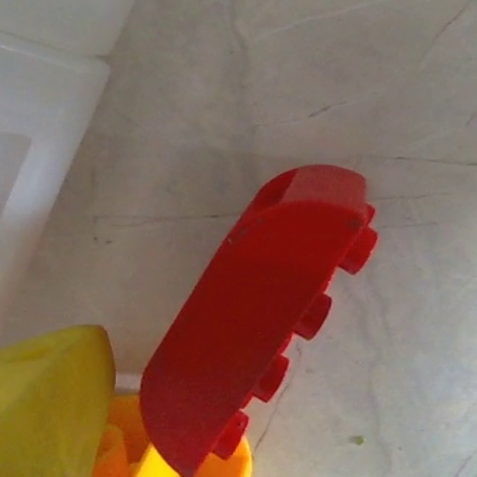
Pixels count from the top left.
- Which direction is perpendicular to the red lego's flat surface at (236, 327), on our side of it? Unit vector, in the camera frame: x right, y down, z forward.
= (-0.21, 0.32, -0.92)
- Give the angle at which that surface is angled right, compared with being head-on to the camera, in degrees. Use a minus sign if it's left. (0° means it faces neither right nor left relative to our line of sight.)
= -13
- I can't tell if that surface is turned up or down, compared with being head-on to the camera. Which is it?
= Down
